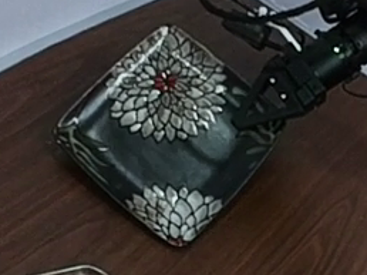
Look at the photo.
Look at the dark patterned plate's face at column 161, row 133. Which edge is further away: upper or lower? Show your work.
Normal (right, down, forward): [0.22, -0.40, -0.89]
Result: Upper.

